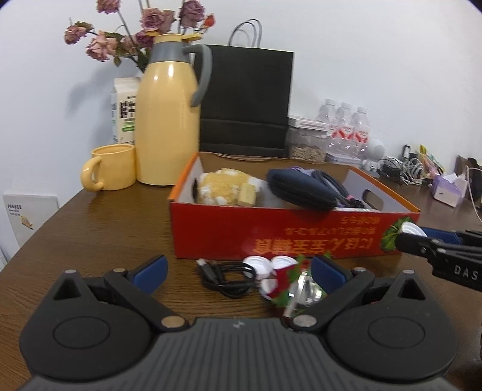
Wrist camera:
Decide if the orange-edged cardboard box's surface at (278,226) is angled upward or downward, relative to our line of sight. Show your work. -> Normal (right, down, forward): x=0.07, y=0.46, z=-0.88
Result: down
